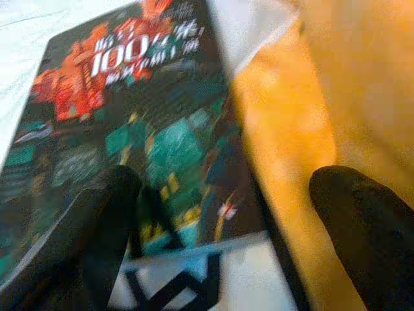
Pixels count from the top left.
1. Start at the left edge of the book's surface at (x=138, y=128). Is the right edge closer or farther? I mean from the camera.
Closer
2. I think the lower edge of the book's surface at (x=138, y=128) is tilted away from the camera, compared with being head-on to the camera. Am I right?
No
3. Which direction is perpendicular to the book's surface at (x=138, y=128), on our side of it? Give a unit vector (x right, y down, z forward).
(-0.28, -0.49, -0.83)
